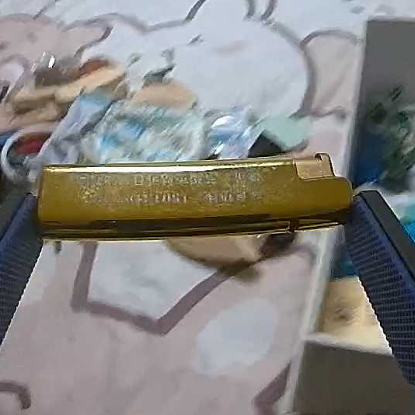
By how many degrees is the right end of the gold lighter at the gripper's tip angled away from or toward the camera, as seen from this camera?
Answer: 2° away
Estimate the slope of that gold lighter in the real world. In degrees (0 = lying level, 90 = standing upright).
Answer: 6°
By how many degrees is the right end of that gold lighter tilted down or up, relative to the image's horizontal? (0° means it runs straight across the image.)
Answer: 2° up
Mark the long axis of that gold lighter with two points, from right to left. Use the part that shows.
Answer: (x=351, y=190) and (x=37, y=202)
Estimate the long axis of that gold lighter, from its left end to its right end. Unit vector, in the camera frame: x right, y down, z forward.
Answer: [1.00, -0.04, 0.05]
